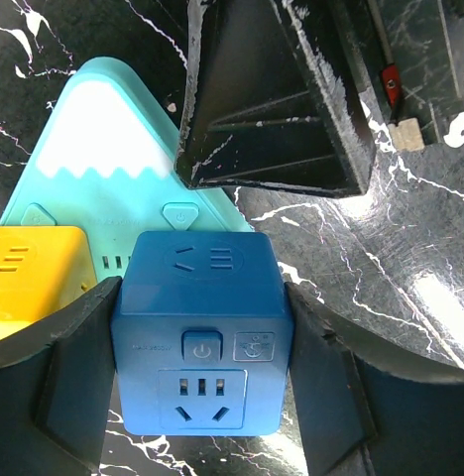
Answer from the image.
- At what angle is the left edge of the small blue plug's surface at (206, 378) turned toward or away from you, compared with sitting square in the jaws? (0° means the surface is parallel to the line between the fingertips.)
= 1 degree toward me
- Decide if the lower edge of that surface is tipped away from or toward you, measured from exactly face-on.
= Away from me
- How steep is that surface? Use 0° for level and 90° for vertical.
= 1 degree
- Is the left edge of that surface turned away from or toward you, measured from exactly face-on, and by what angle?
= 1 degree toward me
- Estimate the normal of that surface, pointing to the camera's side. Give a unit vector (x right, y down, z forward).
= (0.08, 0.40, -0.92)
